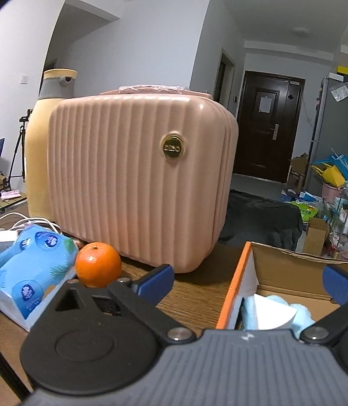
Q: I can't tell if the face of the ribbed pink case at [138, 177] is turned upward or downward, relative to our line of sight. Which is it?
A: down
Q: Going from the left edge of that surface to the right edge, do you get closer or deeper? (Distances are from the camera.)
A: closer
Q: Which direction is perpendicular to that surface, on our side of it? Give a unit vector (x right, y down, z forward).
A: x=-0.42, y=0.29, z=-0.86
